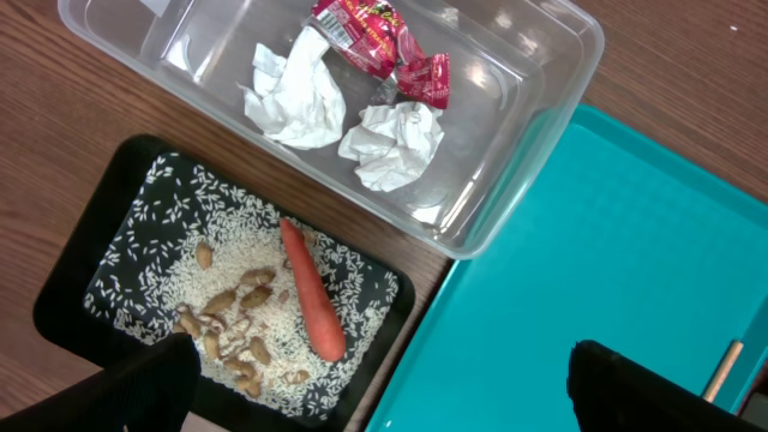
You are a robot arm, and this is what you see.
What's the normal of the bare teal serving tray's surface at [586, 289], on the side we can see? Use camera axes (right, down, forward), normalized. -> [0.04, 0.04, -1.00]
